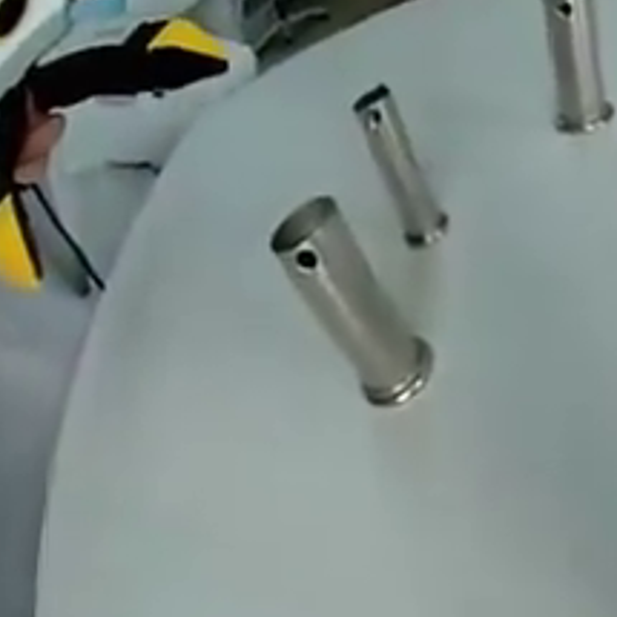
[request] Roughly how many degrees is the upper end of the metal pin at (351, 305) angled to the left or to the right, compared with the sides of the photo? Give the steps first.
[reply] Ends: upper (295, 213); lower (413, 395)
Result: To the left by 33 deg.
